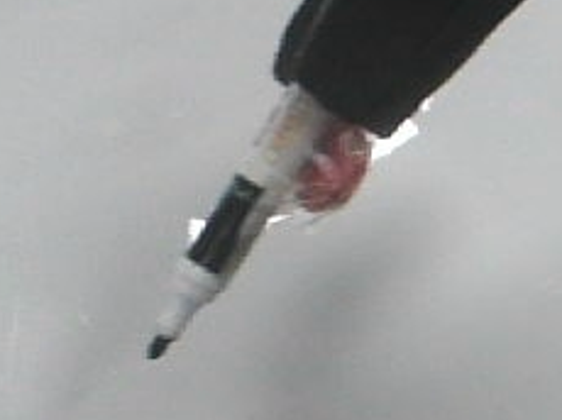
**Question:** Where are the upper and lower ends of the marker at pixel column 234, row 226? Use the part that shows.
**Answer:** column 317, row 98 and column 149, row 357

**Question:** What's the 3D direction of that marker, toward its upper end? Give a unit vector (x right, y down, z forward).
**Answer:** (0.53, -0.83, -0.17)

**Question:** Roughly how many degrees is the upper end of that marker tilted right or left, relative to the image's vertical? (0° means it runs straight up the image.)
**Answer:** 33° right

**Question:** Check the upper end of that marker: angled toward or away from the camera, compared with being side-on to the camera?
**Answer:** toward

